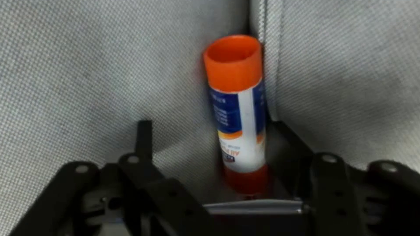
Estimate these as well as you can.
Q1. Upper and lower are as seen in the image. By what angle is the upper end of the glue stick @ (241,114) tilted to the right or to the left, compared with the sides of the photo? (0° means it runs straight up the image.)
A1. 4° to the left

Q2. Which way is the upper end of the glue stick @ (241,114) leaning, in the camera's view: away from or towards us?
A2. Towards us

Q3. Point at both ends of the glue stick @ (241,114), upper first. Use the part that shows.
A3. (235,34) and (248,196)

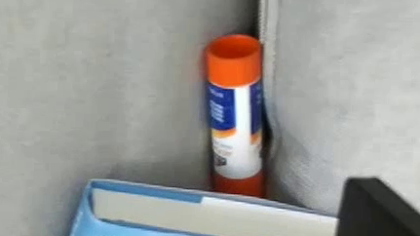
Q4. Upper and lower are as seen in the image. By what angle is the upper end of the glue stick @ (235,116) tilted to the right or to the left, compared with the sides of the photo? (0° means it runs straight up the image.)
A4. 3° to the left

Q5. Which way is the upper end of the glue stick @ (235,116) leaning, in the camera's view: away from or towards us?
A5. Towards us

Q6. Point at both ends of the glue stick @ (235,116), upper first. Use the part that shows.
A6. (231,35) and (239,196)

